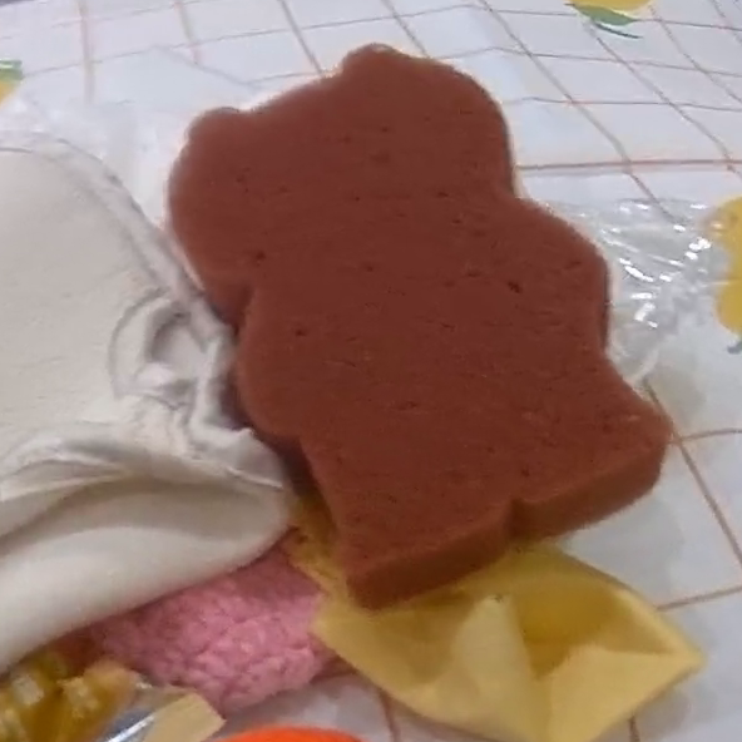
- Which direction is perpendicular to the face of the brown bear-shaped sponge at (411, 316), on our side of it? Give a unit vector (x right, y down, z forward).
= x=-0.16, y=-0.47, z=-0.87
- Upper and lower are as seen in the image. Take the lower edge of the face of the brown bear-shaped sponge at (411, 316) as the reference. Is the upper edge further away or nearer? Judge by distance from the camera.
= Further away.
